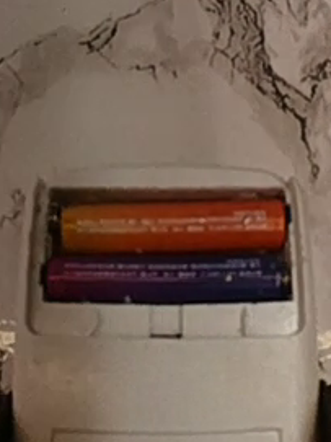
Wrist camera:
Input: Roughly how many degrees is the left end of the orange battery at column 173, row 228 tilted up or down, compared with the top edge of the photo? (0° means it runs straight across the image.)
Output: down by 1 degree
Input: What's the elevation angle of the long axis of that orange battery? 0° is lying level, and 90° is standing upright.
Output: 5 degrees
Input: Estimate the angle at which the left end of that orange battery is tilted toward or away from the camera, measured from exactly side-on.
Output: 0 degrees
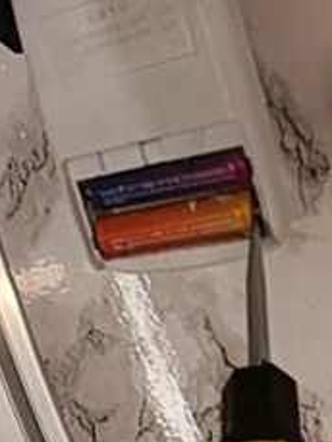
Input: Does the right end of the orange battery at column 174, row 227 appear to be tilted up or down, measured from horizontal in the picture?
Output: up
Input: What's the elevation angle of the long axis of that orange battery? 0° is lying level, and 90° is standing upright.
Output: 12 degrees
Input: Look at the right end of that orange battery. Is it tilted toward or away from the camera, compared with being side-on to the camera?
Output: toward
